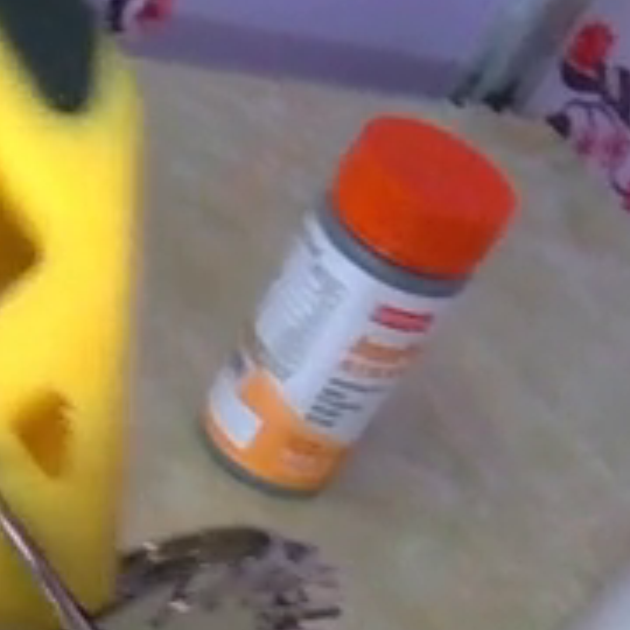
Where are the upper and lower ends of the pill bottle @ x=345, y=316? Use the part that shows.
x=463, y=139 and x=240, y=474
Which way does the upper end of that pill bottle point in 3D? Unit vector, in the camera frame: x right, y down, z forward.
(0.48, -0.77, -0.42)
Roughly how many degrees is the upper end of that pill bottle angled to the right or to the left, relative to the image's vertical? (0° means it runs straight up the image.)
34° right
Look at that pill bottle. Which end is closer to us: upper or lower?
Upper
